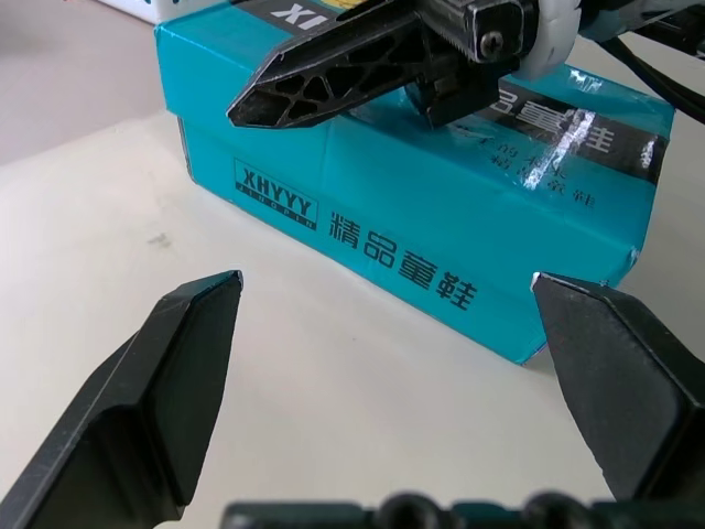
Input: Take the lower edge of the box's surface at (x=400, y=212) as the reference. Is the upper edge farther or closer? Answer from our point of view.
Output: Closer
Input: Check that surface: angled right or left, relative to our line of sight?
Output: Left
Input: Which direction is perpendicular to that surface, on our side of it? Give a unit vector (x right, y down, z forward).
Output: (-0.50, 0.60, -0.62)
